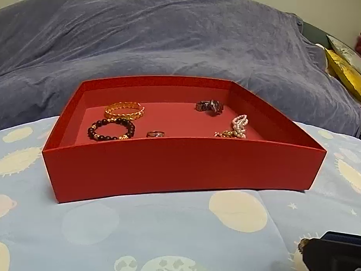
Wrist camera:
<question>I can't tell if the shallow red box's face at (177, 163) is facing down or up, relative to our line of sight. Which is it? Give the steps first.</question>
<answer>Normal (right, down, forward): x=0.22, y=0.44, z=-0.87
Result: down</answer>
